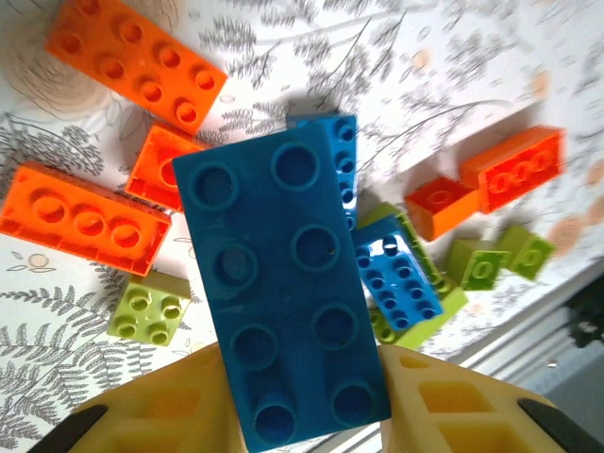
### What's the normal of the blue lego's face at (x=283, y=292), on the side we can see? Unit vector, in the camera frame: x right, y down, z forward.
[0.05, 0.09, -0.99]

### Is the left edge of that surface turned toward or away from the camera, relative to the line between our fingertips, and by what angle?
4° toward the camera

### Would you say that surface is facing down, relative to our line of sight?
yep

